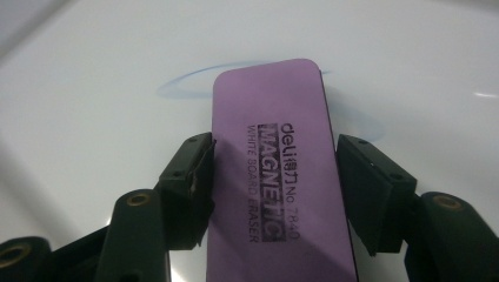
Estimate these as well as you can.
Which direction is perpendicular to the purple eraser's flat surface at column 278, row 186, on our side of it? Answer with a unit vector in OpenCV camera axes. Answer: [-0.19, -0.35, -0.92]
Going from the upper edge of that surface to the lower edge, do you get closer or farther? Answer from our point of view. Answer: Closer
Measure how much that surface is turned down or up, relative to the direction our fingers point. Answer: Up by 39°
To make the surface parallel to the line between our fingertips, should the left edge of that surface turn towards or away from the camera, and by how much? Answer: Turn it towards the camera by 12°
